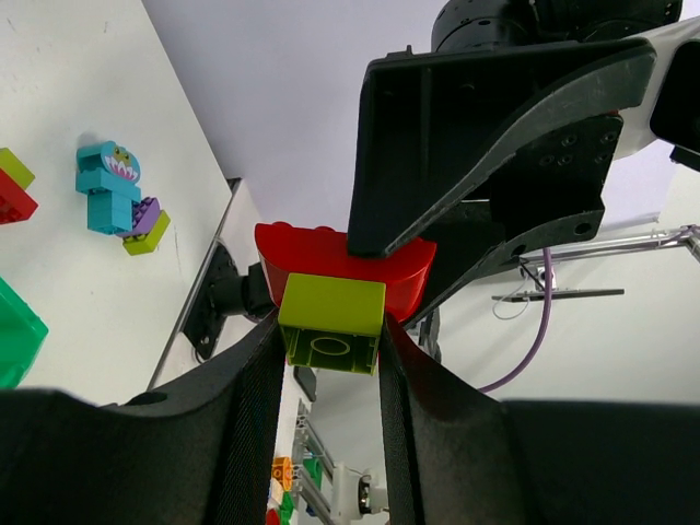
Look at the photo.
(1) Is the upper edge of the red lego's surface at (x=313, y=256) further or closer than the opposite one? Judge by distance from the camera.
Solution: Further.
